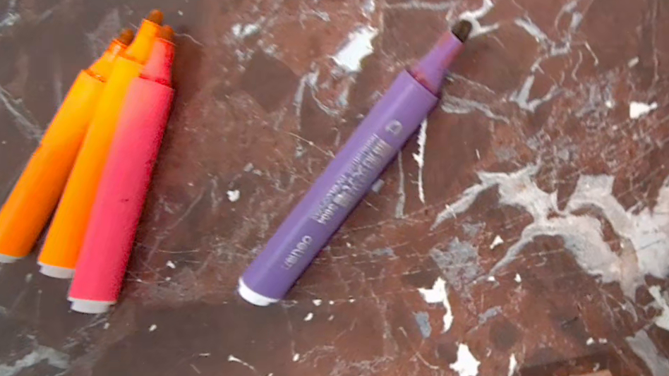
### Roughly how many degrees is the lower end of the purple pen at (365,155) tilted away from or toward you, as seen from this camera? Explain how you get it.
Ends: lower (249,302); upper (470,22)
Axis, upper to lower (right, down, forward): (-0.58, 0.75, 0.31)
Result: away by 15°

